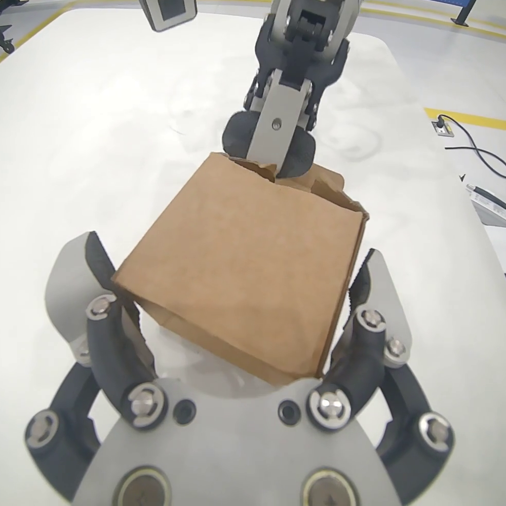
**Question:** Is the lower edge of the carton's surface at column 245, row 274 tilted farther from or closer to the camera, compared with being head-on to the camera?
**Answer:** Closer.

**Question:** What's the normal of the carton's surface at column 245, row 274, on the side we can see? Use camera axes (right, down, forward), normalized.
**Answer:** [0.07, -0.49, -0.87]

